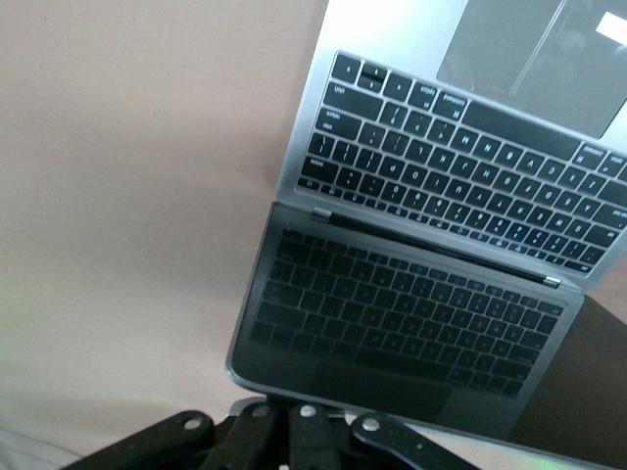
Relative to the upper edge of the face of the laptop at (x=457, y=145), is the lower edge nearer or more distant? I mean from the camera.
more distant

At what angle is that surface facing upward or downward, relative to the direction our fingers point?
downward by 24°

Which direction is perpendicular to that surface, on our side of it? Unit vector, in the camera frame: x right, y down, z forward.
[-0.02, 0.47, -0.88]

